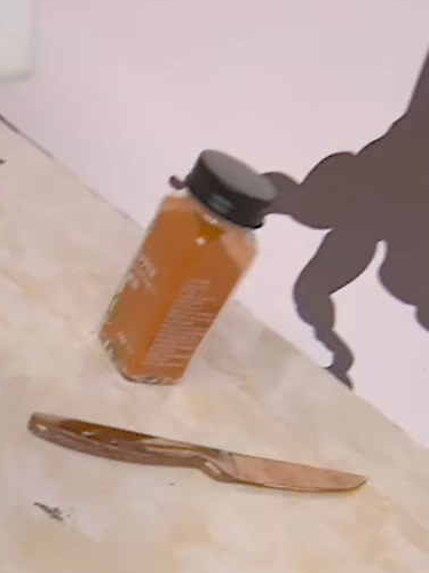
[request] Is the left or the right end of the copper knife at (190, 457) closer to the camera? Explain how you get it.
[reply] Ends: left (28, 426); right (364, 491)
Axis, right to left (right, down, forward): [-0.80, -0.25, -0.55]
Result: left
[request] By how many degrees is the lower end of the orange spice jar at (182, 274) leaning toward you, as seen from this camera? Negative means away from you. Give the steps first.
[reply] Ends: lower (128, 378); upper (240, 160)
Axis, upper to lower (right, down, forward): [-0.47, 0.82, 0.32]
Result: -20
